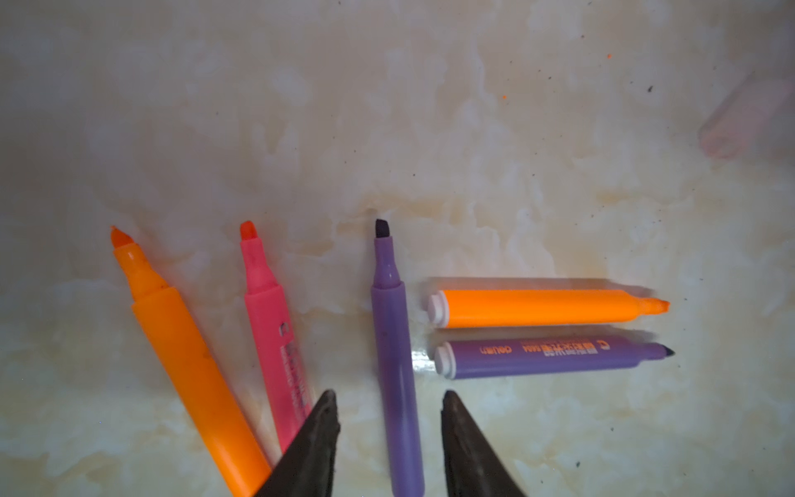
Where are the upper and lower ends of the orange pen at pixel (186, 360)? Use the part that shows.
(114, 226) and (257, 490)
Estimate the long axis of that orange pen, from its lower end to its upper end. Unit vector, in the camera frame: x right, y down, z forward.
[-0.41, -0.90, -0.14]
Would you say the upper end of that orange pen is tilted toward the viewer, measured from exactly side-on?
yep
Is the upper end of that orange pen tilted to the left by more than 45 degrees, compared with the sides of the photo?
nope
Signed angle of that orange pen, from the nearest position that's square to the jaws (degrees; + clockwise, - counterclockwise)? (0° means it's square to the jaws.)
-25
